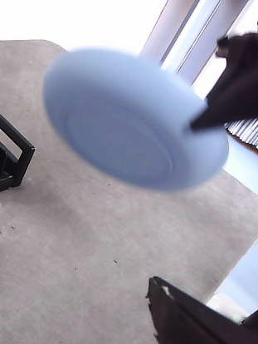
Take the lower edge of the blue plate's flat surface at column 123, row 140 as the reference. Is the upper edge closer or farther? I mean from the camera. closer
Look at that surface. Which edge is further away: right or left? left
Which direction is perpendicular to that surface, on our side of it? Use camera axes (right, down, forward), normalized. x=-0.46, y=0.74, z=-0.48
